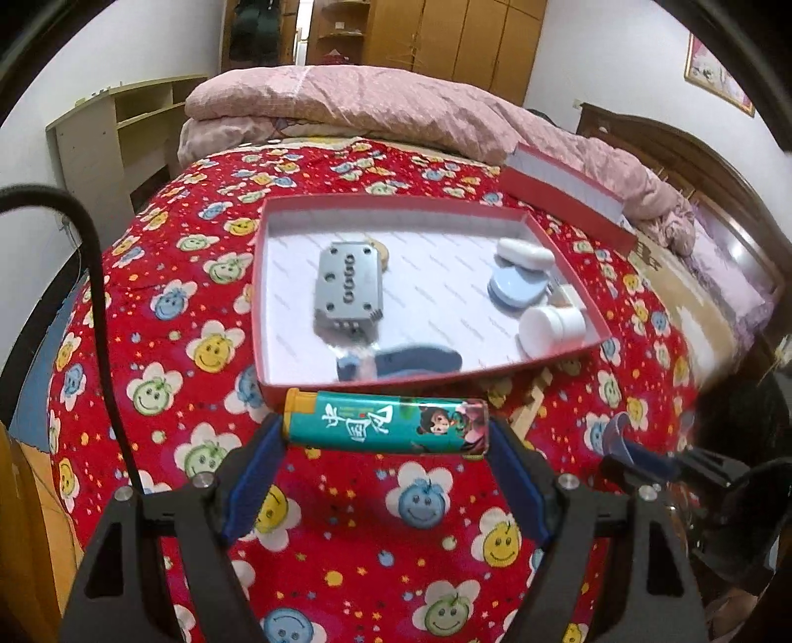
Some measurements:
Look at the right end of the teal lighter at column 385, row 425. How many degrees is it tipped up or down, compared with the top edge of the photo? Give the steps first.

Ends: right column 488, row 429; left column 283, row 414
Result: down by 4°

